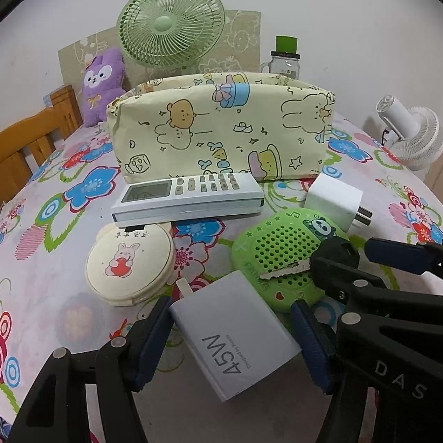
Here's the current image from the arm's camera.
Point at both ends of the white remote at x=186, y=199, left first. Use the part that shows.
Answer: x=111, y=212 and x=263, y=190
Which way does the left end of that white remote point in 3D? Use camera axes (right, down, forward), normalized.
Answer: x=-0.98, y=0.13, z=-0.12
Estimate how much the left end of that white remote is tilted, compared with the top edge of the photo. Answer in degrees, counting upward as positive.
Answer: -8
